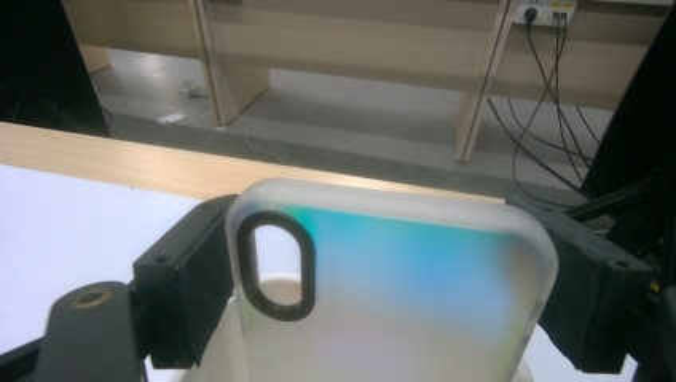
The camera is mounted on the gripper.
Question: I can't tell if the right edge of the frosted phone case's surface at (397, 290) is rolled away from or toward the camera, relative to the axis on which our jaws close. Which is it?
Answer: toward

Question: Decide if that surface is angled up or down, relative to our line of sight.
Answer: down

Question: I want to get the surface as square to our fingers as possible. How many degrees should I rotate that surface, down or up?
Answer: turn it up by 6°

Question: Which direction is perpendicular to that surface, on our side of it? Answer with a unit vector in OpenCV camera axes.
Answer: x=-0.14, y=0.40, z=-0.90

